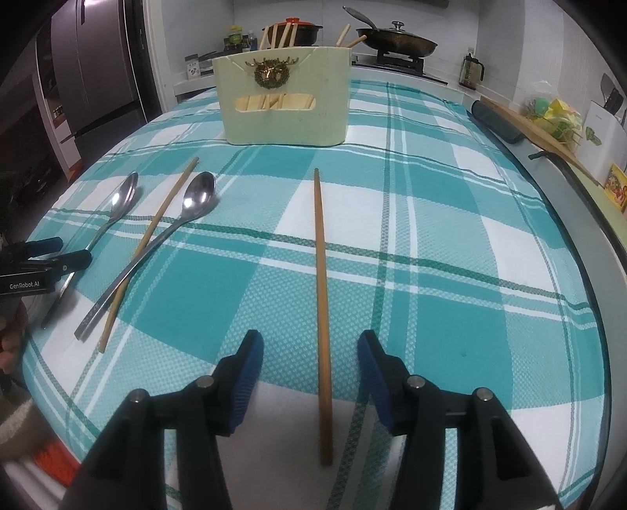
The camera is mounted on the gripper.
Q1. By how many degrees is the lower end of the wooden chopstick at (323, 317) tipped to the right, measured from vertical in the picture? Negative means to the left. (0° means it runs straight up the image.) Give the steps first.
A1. Ends: lower (326, 465); upper (316, 168)
Result: 2

